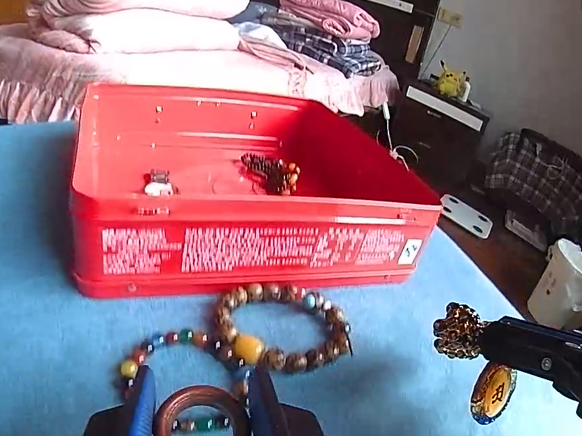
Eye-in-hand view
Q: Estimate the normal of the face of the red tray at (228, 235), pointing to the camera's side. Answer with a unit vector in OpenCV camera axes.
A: [0.37, 0.53, -0.76]
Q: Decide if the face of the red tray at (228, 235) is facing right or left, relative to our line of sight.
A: Right
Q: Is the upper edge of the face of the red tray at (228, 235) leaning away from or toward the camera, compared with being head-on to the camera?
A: Toward
